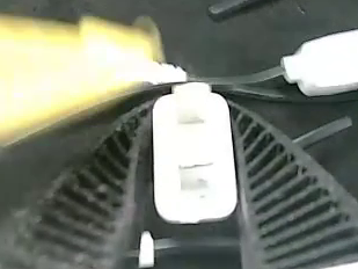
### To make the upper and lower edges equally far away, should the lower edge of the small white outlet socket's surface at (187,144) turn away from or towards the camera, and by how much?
Turn it away from the camera by 11°.

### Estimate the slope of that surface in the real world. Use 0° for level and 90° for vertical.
7°.

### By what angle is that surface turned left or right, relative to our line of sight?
Left by 1°.

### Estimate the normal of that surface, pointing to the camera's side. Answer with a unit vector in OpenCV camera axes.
(-0.02, -0.21, -0.98)

